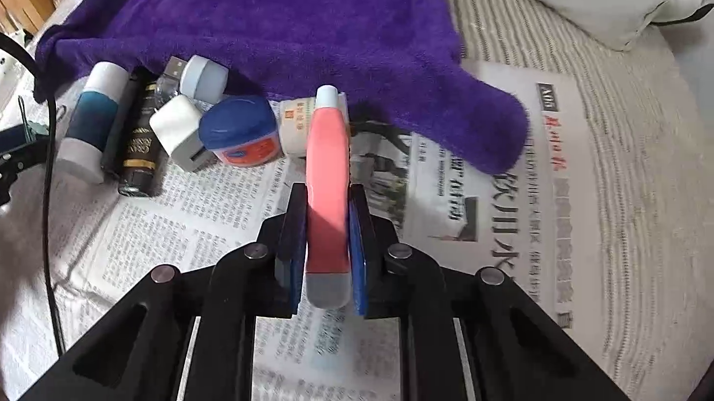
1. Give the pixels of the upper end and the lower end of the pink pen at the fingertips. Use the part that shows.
(327, 85) and (329, 309)
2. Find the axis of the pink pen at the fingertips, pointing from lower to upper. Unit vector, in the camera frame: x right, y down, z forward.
[-0.03, -0.99, 0.12]
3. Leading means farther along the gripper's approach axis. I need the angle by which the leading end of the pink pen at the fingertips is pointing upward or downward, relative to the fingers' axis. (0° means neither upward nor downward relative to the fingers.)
52° upward
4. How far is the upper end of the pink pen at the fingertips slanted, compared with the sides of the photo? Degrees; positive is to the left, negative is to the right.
1
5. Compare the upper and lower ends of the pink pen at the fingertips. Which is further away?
the upper end
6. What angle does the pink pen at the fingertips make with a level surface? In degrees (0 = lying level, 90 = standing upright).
11°
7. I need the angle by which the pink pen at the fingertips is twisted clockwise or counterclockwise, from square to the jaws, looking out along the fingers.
1° counterclockwise
